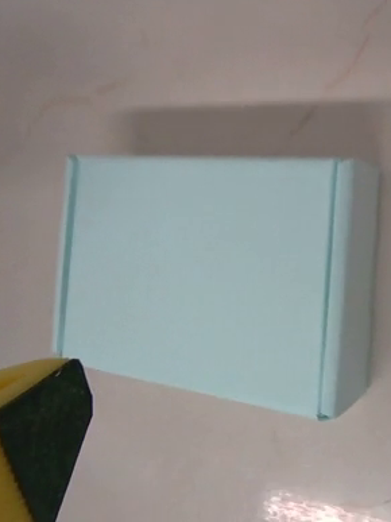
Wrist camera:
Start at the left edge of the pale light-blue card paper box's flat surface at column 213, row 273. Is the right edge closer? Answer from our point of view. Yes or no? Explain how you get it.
Normal (right, down, forward): [-0.62, 0.02, -0.79]
Result: yes
